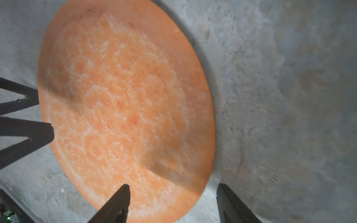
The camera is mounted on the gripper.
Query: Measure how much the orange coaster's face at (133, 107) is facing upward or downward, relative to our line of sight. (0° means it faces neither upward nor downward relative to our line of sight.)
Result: down by 12°
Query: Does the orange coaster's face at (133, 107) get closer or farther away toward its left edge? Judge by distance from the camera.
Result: farther away
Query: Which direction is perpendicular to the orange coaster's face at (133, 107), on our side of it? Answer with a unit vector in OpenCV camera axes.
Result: [-0.32, 0.18, -0.93]
